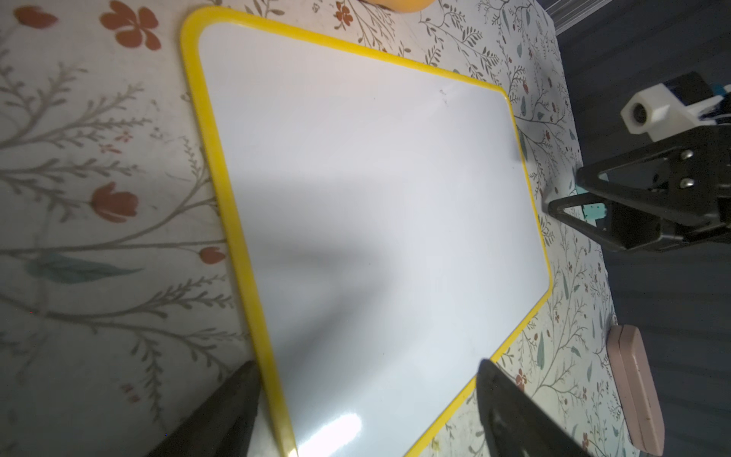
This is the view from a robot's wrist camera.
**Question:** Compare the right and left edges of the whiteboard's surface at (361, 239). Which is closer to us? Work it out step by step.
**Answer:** Normal (right, down, forward): (0.59, -0.14, -0.80)
Result: left

